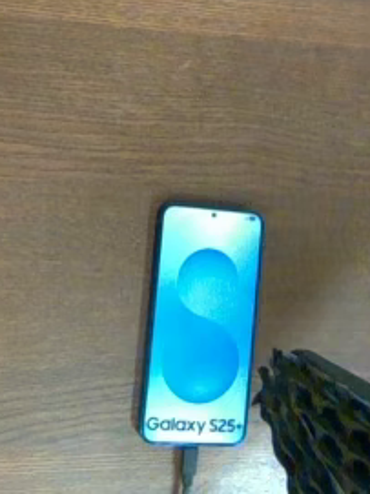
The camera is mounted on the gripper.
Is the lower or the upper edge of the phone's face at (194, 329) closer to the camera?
upper

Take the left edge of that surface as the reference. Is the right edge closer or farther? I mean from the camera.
farther

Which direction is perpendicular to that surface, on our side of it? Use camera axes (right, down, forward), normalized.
[0.43, 0.09, -0.90]

